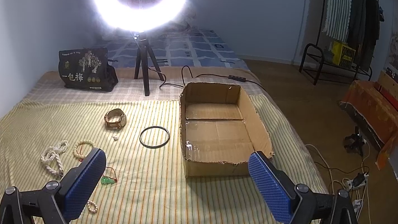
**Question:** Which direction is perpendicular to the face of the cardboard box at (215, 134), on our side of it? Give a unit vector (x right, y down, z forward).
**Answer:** [0.08, -0.79, -0.61]

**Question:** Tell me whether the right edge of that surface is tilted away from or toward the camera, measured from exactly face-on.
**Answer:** Away from the camera.

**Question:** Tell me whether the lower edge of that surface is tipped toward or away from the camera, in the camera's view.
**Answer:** Toward the camera.

